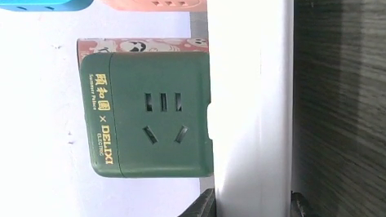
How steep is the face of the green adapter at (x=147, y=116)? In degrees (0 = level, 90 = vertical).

64°.

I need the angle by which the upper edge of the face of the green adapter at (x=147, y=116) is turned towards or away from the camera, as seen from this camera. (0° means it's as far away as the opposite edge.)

Towards by 7°.

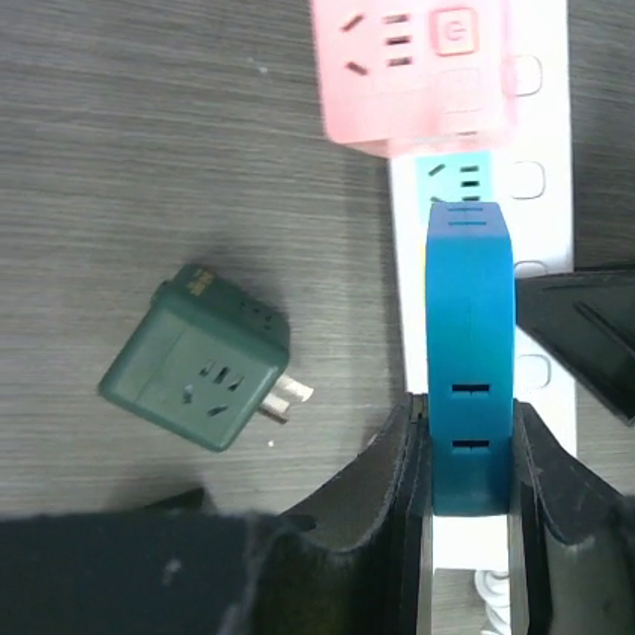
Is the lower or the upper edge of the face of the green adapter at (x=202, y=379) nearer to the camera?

Upper.

